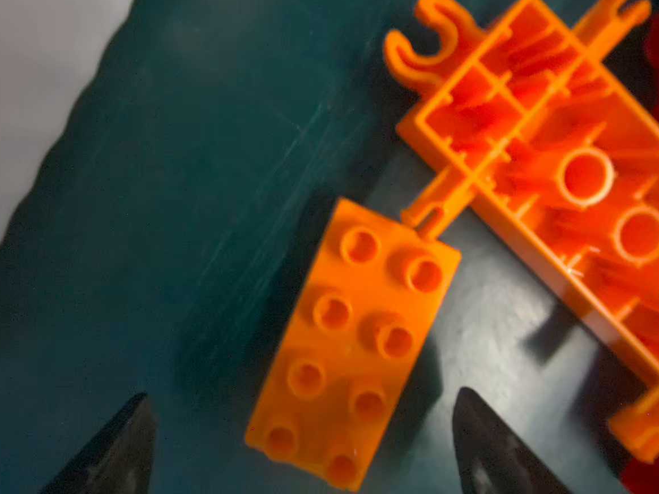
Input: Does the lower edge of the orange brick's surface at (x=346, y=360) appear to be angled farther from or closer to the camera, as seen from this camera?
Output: Farther from the camera.
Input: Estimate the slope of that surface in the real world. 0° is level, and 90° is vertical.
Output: 3 degrees.
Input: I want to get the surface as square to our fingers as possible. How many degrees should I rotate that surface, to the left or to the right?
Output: Turn it to the right by 6 degrees.
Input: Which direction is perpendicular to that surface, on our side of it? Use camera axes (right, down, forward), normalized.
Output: x=-0.01, y=0.21, z=-0.98
